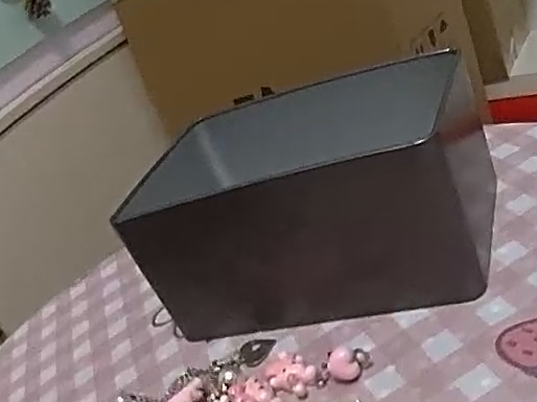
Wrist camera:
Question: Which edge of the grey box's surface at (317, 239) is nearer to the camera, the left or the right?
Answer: Right.

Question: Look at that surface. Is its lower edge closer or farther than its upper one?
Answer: Farther.

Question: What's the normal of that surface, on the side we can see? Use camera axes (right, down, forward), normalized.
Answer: [-0.31, 0.54, -0.78]

